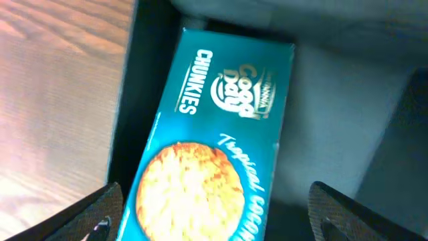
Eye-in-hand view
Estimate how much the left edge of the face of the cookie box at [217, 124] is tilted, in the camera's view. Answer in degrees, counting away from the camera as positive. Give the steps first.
Normal (right, down, forward): x=-0.05, y=-0.26, z=-0.96
Result: 2
